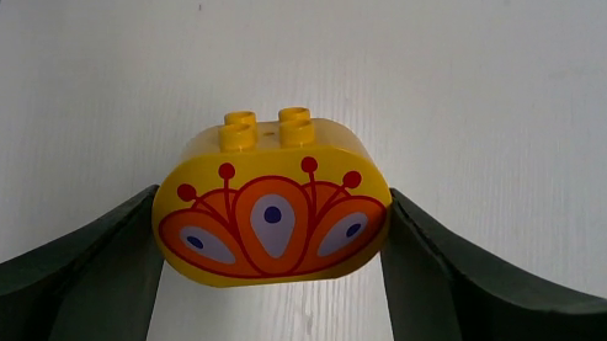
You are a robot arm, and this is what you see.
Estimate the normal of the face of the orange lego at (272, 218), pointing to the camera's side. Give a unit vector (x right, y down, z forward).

x=0.06, y=0.33, z=-0.94

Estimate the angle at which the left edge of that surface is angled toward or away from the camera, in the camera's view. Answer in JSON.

{"direction": "none", "degrees": 0}

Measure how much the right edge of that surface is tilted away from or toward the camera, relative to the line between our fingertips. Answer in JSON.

{"direction": "away", "degrees": 3}

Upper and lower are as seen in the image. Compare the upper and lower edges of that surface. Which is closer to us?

The upper edge

